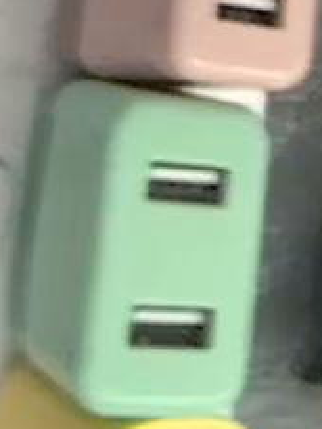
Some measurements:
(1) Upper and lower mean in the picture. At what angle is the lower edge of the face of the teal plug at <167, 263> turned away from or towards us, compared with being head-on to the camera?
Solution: 6 degrees away from us.
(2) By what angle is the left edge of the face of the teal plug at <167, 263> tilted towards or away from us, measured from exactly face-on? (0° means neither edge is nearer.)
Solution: 22 degrees towards us.
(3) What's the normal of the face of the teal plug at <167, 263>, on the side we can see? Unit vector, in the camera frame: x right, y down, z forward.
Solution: [0.37, 0.07, -0.93]
